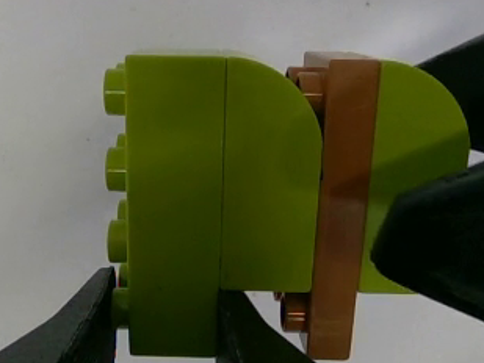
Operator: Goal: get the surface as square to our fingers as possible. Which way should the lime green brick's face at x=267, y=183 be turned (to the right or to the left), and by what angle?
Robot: Turn it 2° to the right
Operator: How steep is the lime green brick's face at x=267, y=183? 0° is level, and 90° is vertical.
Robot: 27°
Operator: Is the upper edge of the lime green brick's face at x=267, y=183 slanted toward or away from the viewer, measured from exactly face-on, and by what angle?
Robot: 13° toward the viewer
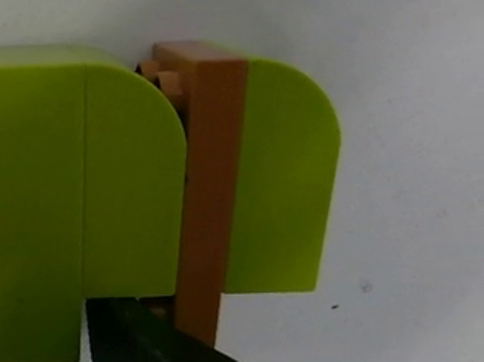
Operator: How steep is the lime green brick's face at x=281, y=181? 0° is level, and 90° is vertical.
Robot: 2°
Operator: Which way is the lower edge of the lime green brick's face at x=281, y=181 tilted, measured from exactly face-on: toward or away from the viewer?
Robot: Away from the viewer
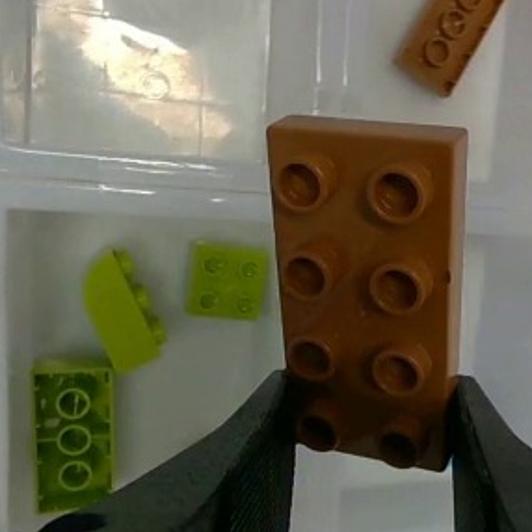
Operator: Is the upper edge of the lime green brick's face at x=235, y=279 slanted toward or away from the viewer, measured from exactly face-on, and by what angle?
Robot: 10° toward the viewer
